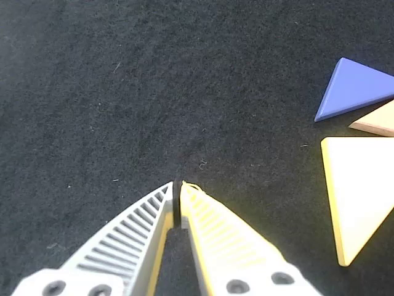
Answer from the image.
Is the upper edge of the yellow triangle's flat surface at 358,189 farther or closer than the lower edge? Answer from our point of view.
Farther.
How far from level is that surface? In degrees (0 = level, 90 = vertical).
3 degrees.
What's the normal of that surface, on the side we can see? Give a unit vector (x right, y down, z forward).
(-0.03, -0.35, -0.94)
